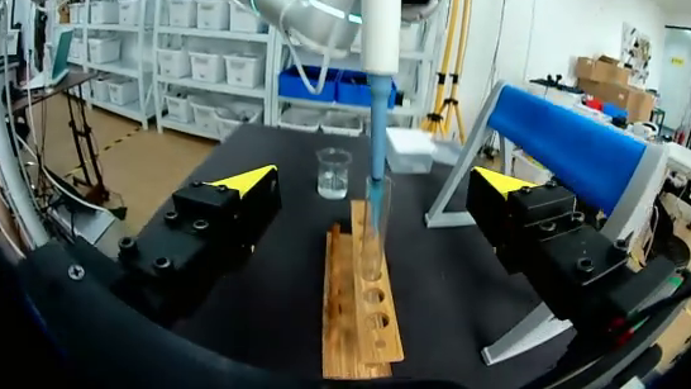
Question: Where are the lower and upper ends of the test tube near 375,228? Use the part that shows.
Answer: 368,280 and 381,176

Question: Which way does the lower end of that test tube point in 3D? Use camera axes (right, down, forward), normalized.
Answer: [-0.04, 0.81, 0.58]

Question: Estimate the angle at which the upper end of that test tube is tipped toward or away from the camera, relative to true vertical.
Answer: 0°.

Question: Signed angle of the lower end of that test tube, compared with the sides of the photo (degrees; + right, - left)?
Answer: -7

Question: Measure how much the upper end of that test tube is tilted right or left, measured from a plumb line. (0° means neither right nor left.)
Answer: Left by 2°.

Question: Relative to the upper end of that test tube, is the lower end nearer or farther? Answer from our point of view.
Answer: Farther.

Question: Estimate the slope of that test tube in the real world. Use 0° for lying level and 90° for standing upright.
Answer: 88°.

